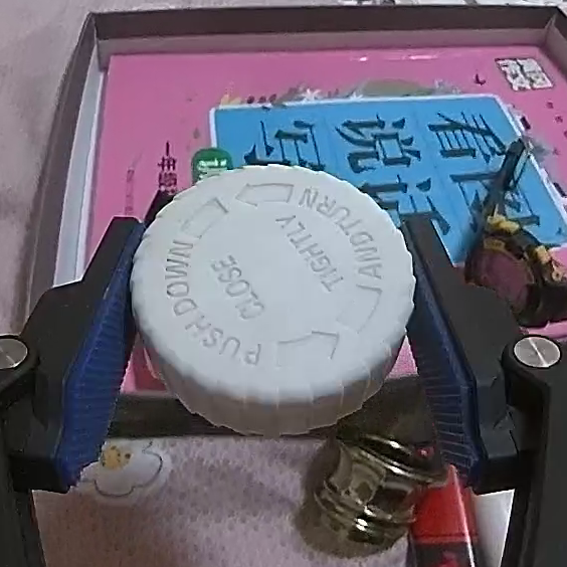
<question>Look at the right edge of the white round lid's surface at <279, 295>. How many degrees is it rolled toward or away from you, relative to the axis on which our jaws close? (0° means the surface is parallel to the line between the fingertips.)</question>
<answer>1° away.</answer>
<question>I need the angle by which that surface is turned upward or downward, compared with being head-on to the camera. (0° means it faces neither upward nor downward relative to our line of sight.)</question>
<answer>27° up.</answer>
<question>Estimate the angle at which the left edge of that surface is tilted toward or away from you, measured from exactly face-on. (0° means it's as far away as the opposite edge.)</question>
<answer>2° toward.</answer>
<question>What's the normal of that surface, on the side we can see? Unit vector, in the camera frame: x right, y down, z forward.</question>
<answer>(0.04, -0.47, -0.88)</answer>
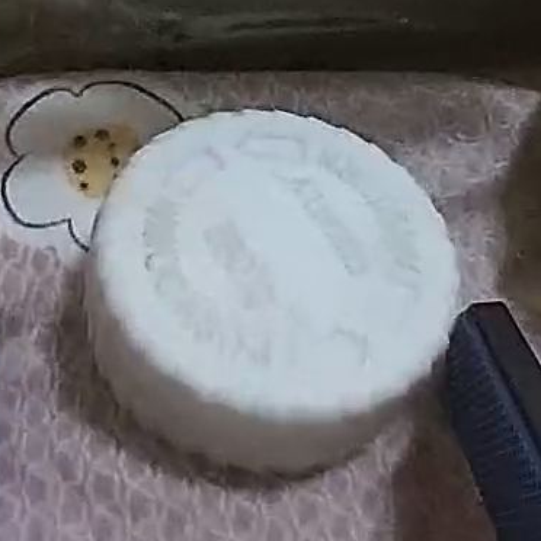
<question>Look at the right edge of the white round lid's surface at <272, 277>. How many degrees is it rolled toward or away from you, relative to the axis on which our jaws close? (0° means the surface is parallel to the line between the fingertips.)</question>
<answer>9° away.</answer>
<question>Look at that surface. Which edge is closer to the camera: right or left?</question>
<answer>Left.</answer>
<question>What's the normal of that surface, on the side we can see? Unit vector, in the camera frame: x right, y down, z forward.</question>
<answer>(0.22, -0.49, -0.84)</answer>
